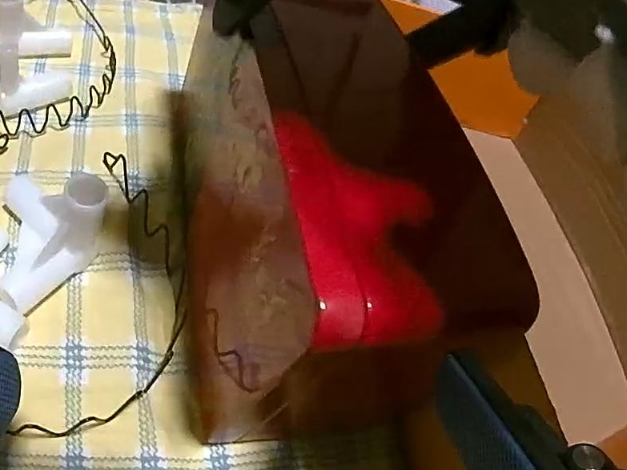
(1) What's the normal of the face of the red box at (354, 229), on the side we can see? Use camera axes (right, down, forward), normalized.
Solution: [0.37, -0.55, -0.74]
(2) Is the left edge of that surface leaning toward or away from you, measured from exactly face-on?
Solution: Toward me
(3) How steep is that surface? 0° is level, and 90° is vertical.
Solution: 2 degrees
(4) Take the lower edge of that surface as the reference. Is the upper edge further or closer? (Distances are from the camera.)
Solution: Further
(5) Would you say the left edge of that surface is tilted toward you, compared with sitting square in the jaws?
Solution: Yep
